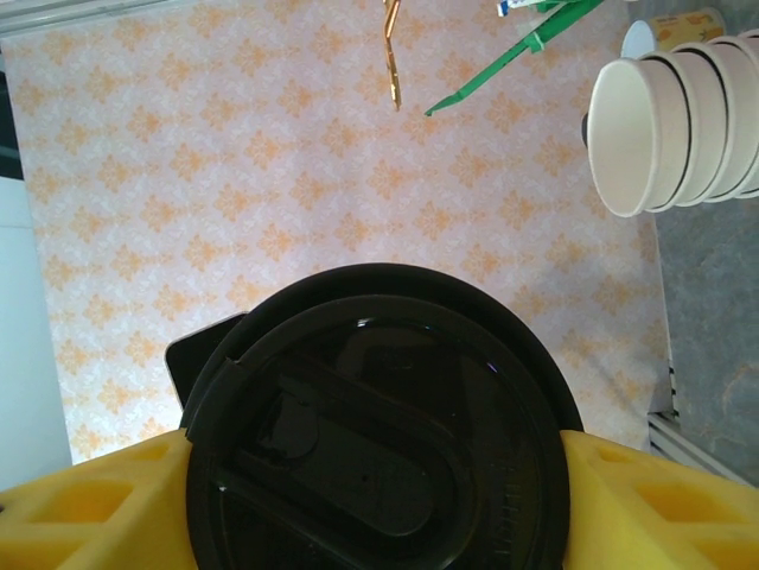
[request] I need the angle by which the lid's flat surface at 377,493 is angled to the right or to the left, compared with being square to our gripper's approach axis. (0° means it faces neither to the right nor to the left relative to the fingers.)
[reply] to the left by 2 degrees
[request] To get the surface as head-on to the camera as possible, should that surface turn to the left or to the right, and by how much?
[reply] turn it to the right by 2 degrees
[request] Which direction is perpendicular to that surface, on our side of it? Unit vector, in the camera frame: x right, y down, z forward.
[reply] x=-0.03, y=-0.21, z=-0.98
